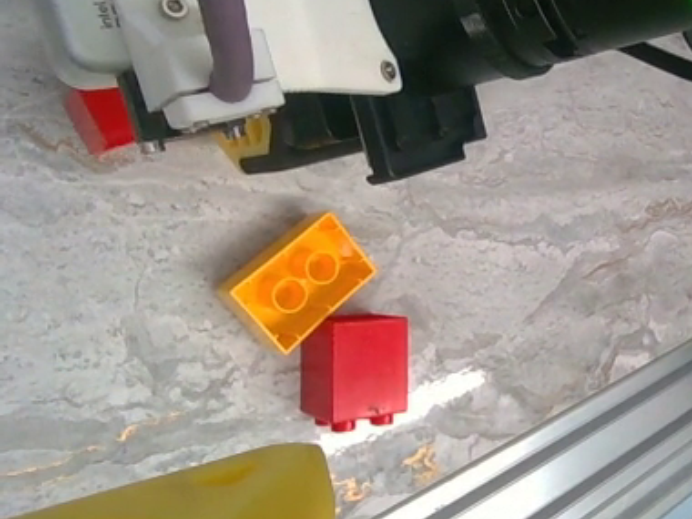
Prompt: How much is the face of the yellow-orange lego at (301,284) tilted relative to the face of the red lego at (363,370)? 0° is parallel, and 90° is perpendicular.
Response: 2°

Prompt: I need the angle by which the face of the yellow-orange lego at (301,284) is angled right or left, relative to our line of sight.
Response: 17° right

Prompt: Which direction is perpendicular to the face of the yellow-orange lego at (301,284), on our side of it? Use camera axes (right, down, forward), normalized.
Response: (0.35, -0.02, -0.94)

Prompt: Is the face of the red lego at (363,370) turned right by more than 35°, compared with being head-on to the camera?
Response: nope

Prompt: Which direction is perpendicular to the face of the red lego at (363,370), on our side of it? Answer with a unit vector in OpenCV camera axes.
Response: (0.39, 0.00, -0.92)

